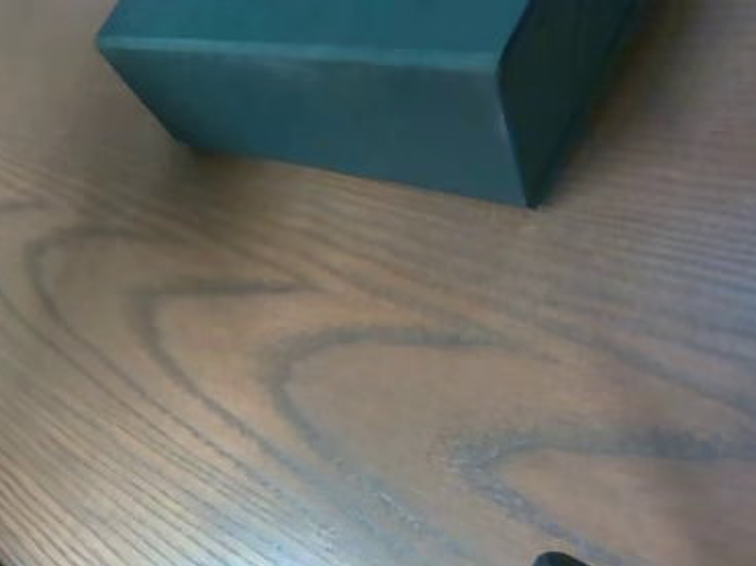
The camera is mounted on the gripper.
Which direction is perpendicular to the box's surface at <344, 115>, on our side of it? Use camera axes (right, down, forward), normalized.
x=-0.43, y=0.86, z=-0.27
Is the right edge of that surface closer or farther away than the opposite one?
closer
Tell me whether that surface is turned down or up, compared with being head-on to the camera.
down
